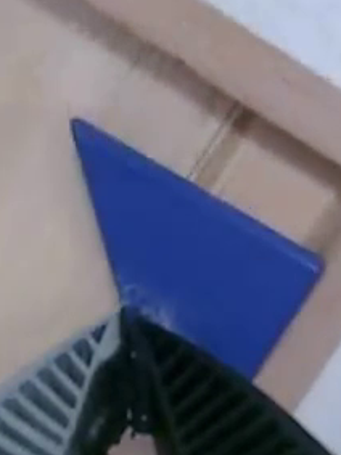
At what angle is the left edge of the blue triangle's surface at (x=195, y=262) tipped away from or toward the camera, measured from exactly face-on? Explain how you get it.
Normal (right, down, forward): x=0.00, y=0.23, z=-0.97
Result: 2° toward the camera
